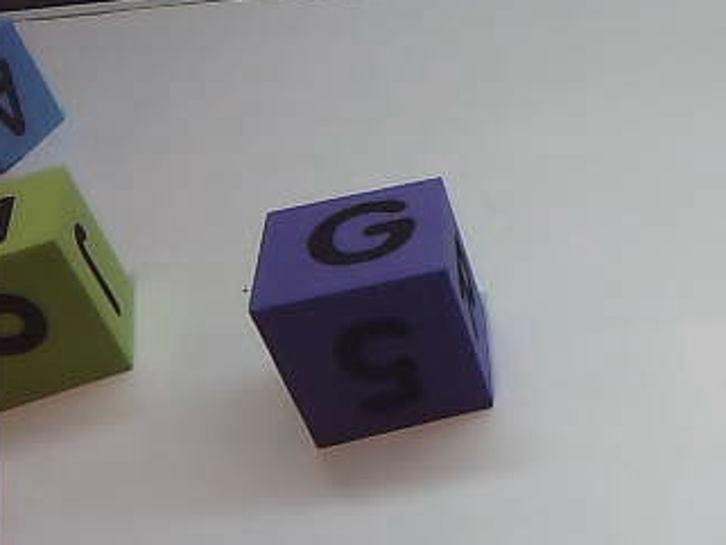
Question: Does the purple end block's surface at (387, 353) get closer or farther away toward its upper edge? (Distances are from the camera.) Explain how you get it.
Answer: Normal (right, down, forward): [-0.02, 0.55, -0.84]
Result: closer

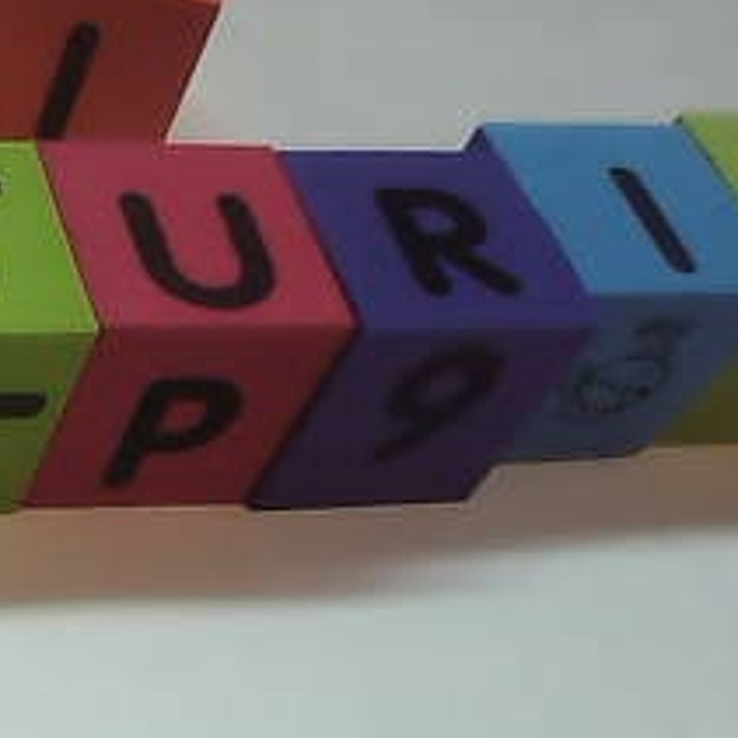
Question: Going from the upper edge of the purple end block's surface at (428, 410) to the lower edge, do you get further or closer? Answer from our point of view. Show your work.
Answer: Normal (right, down, forward): [0.37, 0.70, -0.61]
Result: further

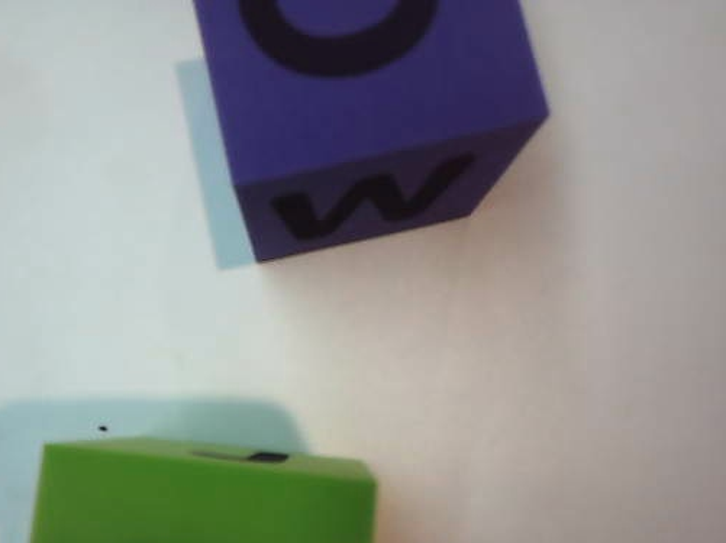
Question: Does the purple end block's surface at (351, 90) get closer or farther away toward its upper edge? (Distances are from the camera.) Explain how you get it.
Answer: Normal (right, down, forward): [0.09, -0.21, -0.97]
Result: farther away

